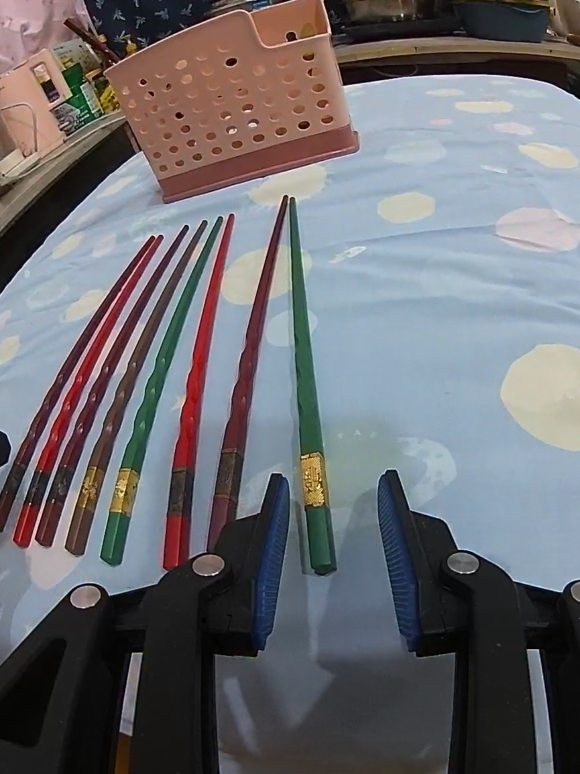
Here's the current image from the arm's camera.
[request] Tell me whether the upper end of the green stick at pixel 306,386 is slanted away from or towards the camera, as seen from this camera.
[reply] Away
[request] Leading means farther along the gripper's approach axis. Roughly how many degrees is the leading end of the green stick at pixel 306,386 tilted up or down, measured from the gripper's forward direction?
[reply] Up by 36 degrees
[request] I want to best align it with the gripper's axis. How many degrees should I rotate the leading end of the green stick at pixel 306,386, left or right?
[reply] Turn it right by 7 degrees
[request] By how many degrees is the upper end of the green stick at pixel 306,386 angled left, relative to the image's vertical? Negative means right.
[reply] 5
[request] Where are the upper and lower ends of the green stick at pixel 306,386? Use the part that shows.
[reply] 292,197 and 323,575
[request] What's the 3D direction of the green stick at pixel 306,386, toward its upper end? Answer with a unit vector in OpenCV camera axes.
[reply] x=-0.04, y=-0.77, z=0.64
